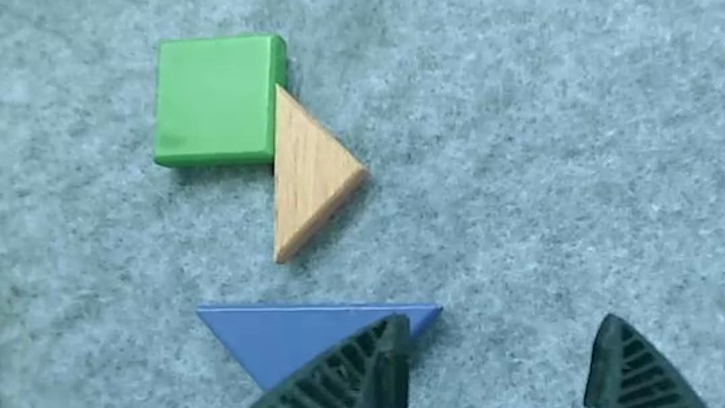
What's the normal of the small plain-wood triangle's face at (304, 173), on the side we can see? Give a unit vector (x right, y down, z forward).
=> [-0.28, -0.13, -0.95]
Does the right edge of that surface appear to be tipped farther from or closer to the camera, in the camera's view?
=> Closer.
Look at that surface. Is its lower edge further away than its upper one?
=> No.
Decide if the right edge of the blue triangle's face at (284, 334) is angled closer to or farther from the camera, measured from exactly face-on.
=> Closer.
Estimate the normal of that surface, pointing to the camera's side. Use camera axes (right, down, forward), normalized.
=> [-0.29, -0.12, -0.95]
